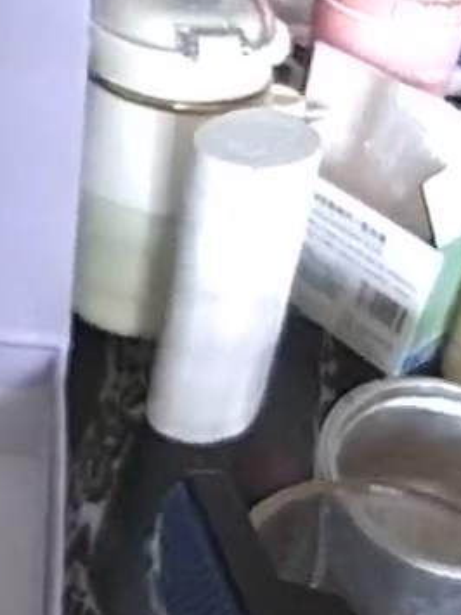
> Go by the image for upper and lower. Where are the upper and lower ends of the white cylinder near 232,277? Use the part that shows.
262,108 and 197,445
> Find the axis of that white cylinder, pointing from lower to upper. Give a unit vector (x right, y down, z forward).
(0.16, -0.80, -0.58)
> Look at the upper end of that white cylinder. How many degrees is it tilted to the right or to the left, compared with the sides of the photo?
11° to the right
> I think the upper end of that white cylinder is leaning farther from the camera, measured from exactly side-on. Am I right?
No
